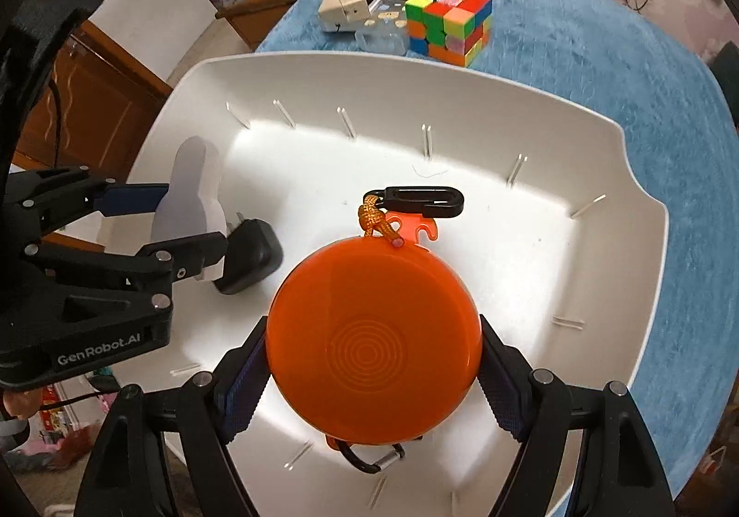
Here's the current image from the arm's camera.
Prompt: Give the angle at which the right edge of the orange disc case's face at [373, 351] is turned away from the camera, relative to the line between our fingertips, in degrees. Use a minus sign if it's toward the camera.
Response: -5

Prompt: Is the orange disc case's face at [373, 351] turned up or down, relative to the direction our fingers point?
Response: Up

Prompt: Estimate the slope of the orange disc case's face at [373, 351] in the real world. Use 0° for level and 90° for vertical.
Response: 9°

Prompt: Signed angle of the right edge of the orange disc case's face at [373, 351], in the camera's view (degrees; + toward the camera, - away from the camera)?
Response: 5

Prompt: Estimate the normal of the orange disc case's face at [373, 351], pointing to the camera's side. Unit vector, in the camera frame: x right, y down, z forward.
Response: x=-0.09, y=-0.08, z=-0.99

